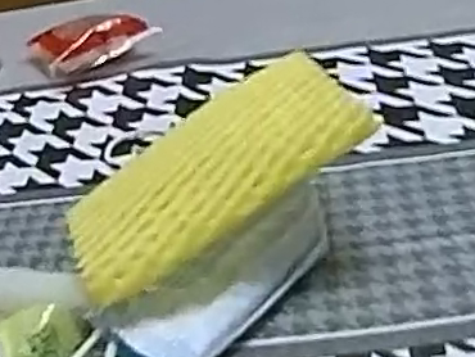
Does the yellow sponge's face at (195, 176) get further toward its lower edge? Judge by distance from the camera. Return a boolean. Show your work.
Normal (right, down, forward): (-0.42, -0.69, -0.60)
Result: false
